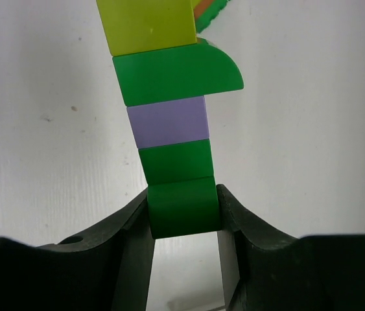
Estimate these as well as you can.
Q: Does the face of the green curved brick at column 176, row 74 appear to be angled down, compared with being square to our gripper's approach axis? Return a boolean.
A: false
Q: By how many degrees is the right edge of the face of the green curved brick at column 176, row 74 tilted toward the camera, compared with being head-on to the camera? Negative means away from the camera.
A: 2
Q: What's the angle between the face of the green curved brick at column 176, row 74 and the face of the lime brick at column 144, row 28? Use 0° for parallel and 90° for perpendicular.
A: 6°
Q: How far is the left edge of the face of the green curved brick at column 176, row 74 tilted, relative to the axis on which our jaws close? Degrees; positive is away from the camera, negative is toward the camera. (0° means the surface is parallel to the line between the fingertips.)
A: -2
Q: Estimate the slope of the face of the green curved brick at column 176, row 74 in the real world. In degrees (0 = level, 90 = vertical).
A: 27°
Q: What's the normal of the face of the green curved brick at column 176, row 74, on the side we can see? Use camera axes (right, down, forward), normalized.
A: [-0.01, 0.39, -0.92]
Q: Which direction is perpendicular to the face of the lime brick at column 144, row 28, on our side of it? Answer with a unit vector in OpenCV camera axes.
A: [-0.01, 0.49, -0.87]
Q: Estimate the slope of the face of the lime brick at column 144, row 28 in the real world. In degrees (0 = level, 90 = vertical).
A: 31°
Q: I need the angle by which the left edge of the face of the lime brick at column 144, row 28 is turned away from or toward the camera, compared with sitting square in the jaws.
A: toward by 2°
